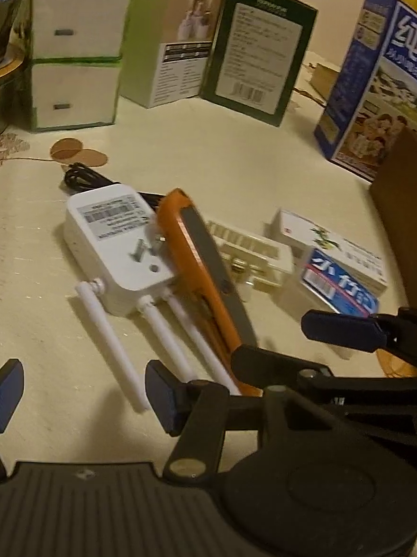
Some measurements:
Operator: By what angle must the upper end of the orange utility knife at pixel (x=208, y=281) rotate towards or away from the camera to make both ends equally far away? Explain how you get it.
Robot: Ends: upper (x=166, y=193); lower (x=244, y=371)
Axis, lower to upper (right, down, forward): (-0.41, -0.91, 0.00)
Result: Turn it 1 degree away from the camera.
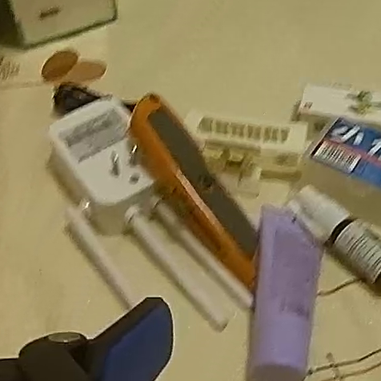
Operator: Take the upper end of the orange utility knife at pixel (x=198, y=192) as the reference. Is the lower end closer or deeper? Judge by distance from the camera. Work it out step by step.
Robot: Ends: lower (x=261, y=283); upper (x=138, y=100)
Axis, upper to lower (right, down, forward): (0.54, 0.80, -0.25)
Result: Closer.
